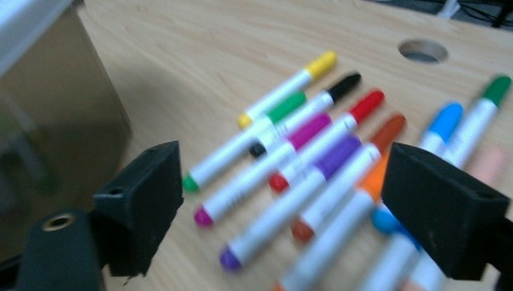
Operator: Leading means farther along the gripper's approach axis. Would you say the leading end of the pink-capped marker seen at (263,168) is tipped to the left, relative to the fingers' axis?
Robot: nope
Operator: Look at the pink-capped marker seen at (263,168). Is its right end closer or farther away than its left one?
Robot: farther away
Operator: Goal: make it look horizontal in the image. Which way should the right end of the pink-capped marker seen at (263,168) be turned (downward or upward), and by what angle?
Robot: turn it downward by 40°
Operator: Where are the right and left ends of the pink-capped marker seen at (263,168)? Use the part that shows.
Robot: (327,114) and (197,223)
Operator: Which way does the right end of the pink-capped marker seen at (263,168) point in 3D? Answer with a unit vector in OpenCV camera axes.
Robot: (0.74, -0.58, 0.34)
